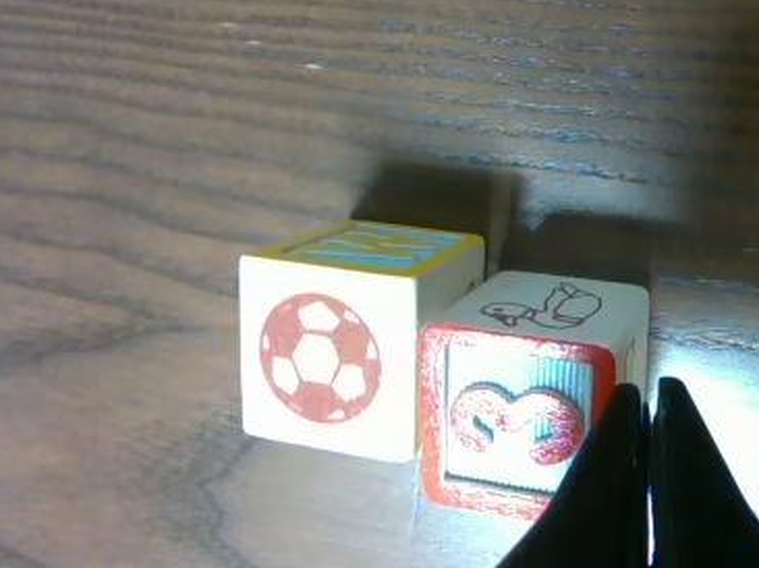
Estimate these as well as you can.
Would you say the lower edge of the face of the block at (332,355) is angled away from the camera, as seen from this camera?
Yes.
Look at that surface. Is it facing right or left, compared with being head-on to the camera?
Left.
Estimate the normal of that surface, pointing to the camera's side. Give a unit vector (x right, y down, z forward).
[-0.48, 0.25, -0.84]
